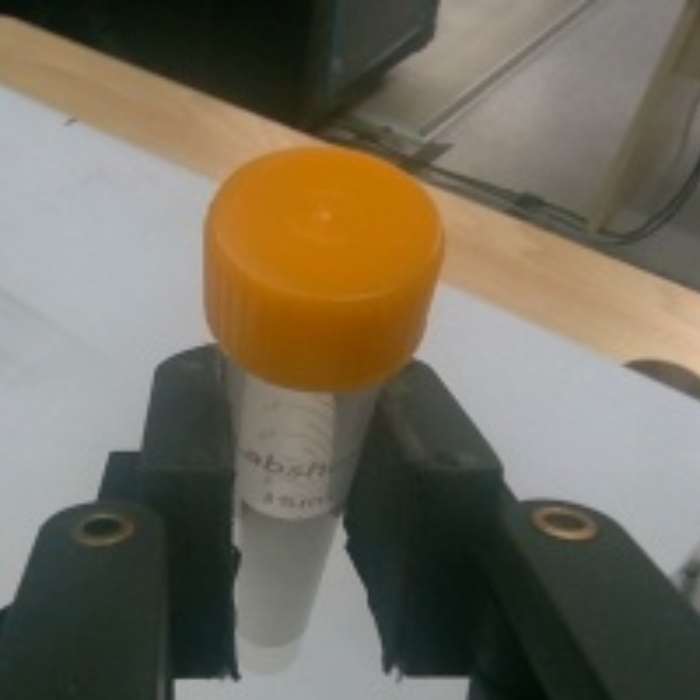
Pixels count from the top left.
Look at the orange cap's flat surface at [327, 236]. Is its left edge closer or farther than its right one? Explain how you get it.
Normal (right, down, forward): (0.15, -0.61, -0.78)
Result: closer
